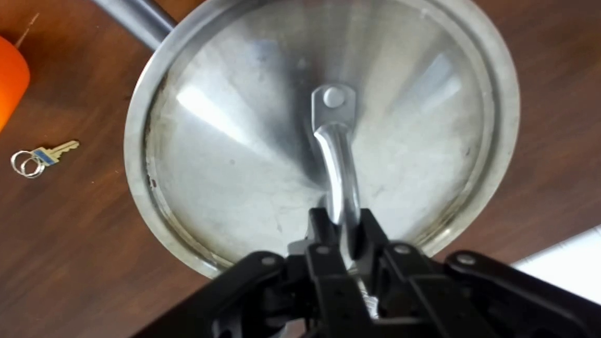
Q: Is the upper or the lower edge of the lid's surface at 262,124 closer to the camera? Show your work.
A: Normal (right, down, forward): (0.06, 0.43, -0.90)
Result: upper
